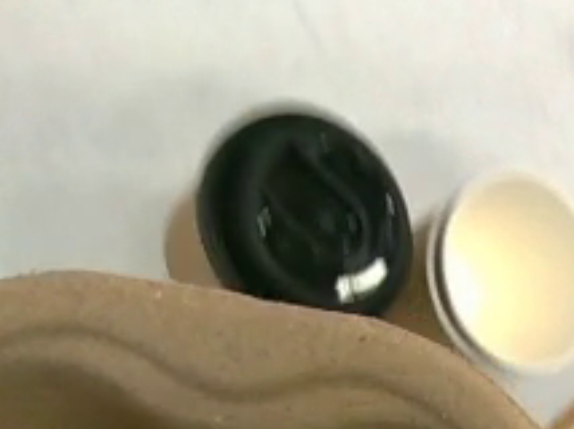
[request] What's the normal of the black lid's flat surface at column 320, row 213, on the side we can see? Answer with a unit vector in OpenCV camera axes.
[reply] x=0.42, y=-0.25, z=-0.87
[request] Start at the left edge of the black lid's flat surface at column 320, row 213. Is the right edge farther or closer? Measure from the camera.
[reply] Farther
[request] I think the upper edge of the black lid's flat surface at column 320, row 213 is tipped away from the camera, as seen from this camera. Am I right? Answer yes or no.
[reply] Yes
